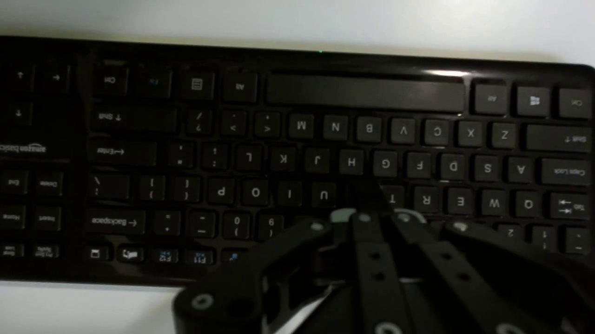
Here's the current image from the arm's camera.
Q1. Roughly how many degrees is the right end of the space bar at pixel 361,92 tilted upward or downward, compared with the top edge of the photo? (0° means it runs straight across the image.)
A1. Downward by 4°.

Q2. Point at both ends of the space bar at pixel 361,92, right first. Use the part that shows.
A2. 465,99 and 266,86

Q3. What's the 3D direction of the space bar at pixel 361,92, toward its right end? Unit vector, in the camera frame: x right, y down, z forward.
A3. [1.00, 0.06, 0.00]

